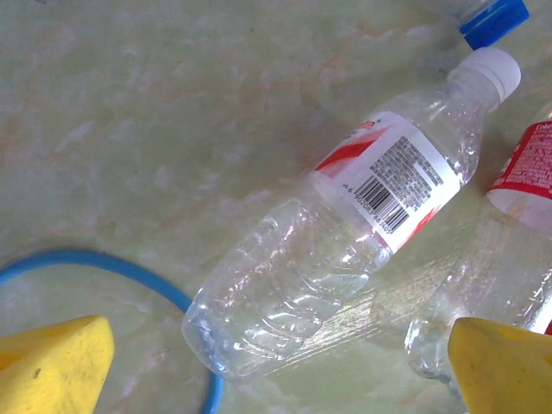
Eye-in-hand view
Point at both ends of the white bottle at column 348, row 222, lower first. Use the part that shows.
column 210, row 371 and column 505, row 52
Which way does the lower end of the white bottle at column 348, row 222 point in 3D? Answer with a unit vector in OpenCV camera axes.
[-0.68, 0.73, 0.00]
